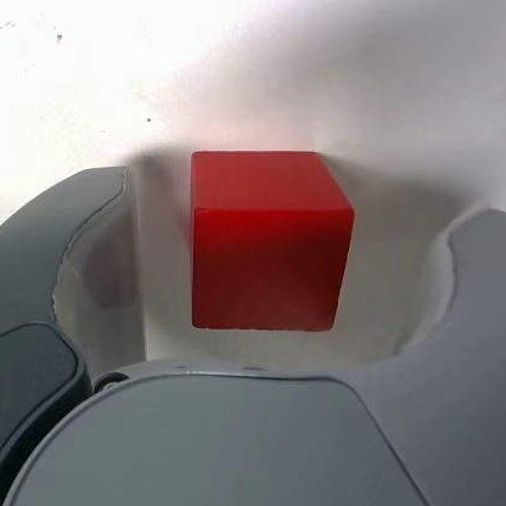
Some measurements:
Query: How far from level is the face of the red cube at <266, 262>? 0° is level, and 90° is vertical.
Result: 4 deg
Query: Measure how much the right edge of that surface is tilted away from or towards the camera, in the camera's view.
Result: away by 10 deg
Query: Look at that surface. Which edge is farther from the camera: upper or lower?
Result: lower
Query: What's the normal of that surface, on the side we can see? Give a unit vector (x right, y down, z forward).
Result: [0.13, 0.50, -0.86]
